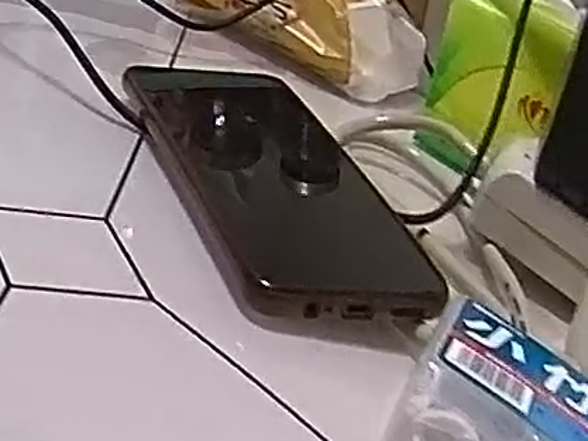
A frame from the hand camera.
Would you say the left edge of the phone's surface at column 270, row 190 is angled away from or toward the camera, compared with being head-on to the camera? Toward the camera
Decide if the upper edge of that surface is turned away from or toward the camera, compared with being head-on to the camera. Away from the camera
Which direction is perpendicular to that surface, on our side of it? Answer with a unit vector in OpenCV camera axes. [0.28, -0.87, -0.40]
